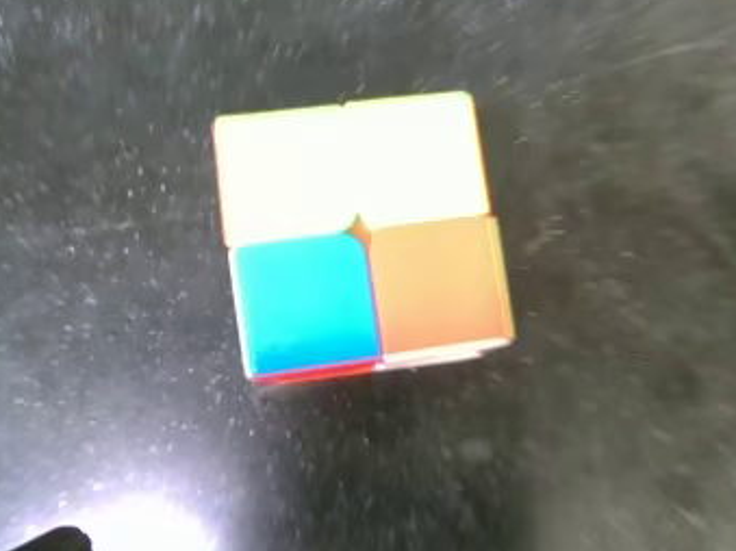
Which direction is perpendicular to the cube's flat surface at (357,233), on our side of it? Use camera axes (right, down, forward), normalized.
(0.03, -0.17, -0.99)

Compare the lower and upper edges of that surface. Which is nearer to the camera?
lower

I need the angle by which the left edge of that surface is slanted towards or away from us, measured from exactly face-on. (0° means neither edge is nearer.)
1 deg towards

